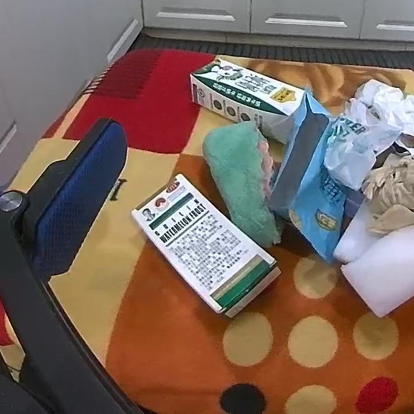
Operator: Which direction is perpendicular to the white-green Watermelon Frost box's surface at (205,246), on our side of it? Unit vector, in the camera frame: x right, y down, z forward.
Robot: x=-0.30, y=-0.45, z=-0.84
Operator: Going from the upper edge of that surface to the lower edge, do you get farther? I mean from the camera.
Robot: no
